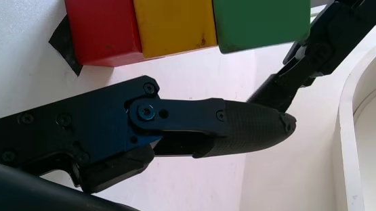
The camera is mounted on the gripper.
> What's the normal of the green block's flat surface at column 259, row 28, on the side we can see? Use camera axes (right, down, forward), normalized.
(0.01, 0.19, -0.98)
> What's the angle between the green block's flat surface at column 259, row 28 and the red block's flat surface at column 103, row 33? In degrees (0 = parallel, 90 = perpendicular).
20 degrees
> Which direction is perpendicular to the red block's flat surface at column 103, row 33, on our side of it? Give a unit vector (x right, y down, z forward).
(-0.33, 0.15, -0.93)
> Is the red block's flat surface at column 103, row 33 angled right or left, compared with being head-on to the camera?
left
